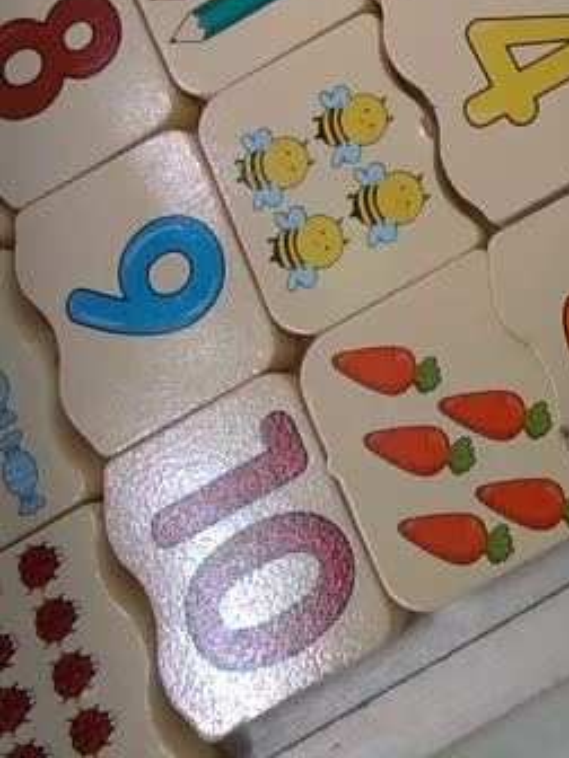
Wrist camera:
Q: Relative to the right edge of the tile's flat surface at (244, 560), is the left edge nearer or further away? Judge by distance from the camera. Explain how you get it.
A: Normal (right, down, forward): [-0.50, -0.03, -0.86]
Result: further away
